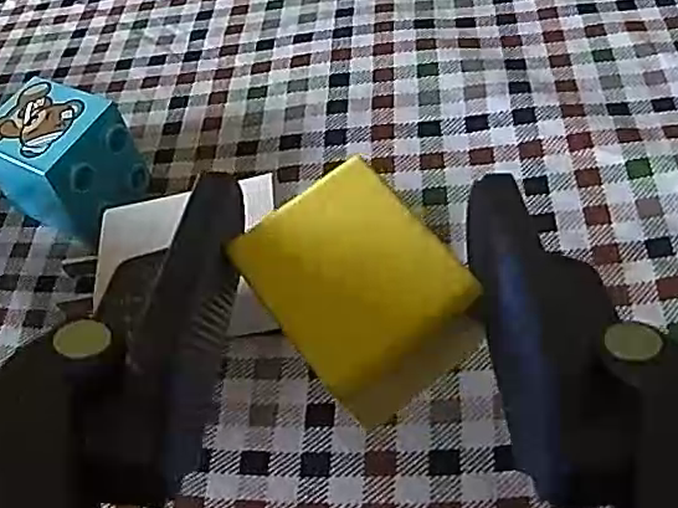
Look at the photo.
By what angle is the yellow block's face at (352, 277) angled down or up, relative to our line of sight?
up by 21°
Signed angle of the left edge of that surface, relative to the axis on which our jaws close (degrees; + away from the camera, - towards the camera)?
9
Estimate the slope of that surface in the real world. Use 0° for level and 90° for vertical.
13°
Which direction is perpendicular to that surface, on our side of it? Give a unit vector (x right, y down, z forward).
(-0.17, -0.38, -0.91)
